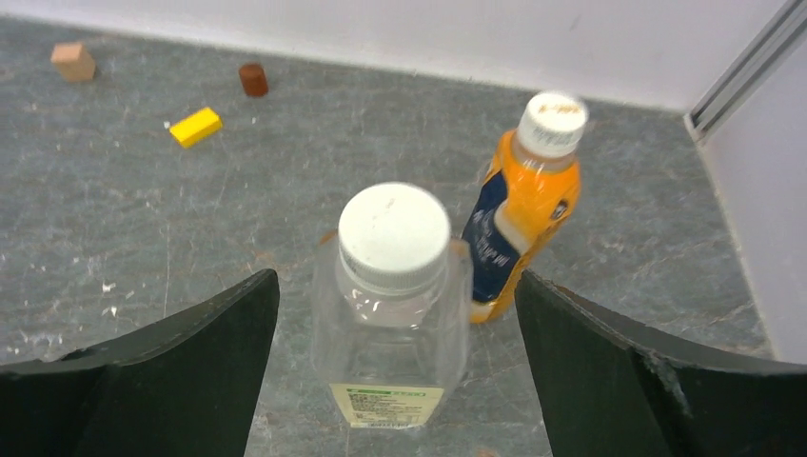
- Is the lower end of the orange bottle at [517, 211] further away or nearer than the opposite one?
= Further away
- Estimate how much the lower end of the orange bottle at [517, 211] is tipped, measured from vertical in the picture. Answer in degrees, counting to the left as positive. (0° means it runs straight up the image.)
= 19
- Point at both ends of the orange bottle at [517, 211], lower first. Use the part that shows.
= [477, 323] and [559, 92]
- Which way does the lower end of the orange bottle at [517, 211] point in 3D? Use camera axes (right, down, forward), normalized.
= x=-0.04, y=0.67, z=0.74
